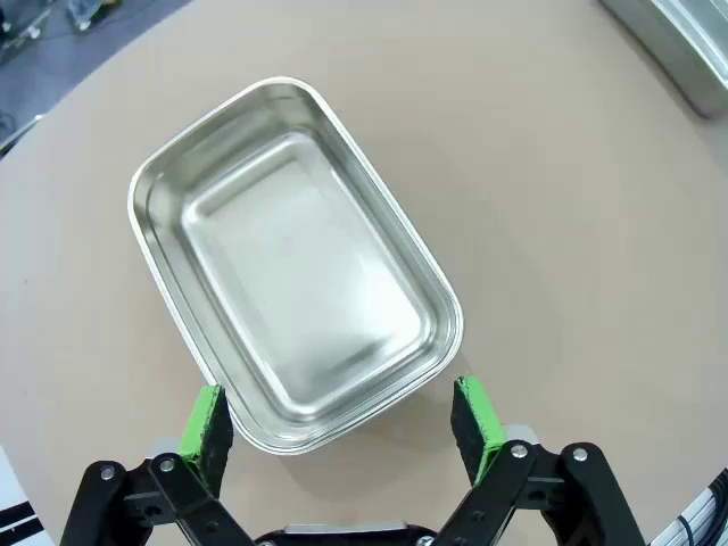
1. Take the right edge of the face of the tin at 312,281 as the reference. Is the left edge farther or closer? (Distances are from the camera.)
Farther
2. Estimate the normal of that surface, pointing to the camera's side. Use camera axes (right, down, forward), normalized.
[-0.07, -0.11, -0.99]
